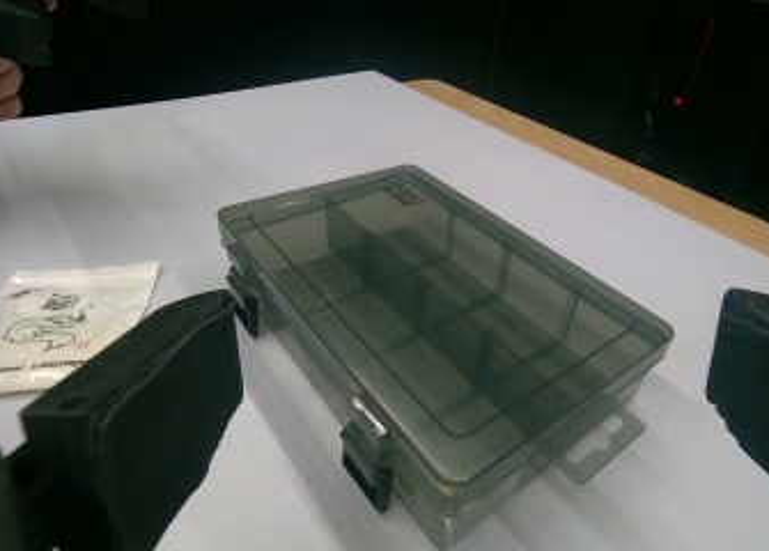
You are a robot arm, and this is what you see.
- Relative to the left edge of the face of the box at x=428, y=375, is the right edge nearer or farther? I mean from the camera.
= Farther
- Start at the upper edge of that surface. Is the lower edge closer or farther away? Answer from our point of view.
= Closer
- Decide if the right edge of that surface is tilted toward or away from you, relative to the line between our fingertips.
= Away
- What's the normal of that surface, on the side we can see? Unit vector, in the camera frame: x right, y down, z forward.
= (0.11, -0.84, -0.54)
